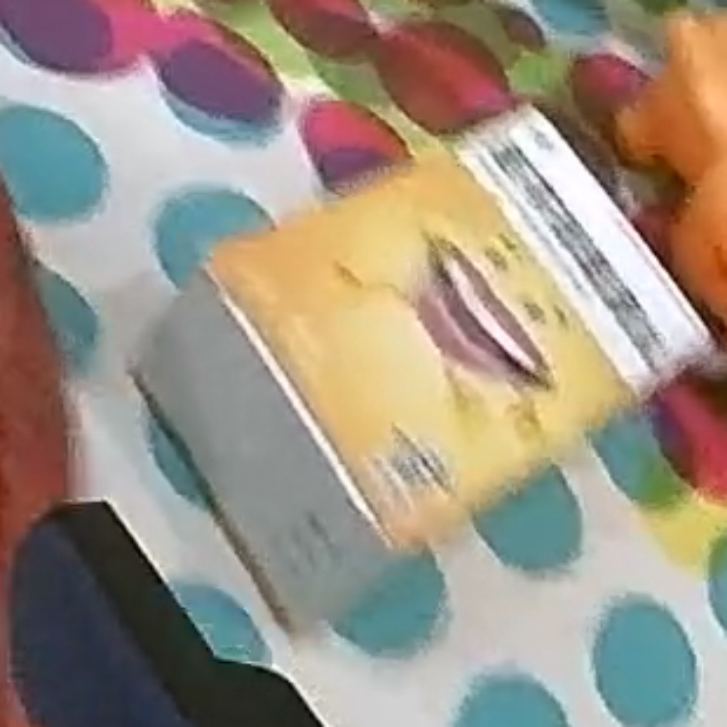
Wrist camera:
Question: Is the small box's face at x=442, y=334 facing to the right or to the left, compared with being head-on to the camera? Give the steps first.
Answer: Normal (right, down, forward): [0.46, -0.53, -0.72]
Result: to the right

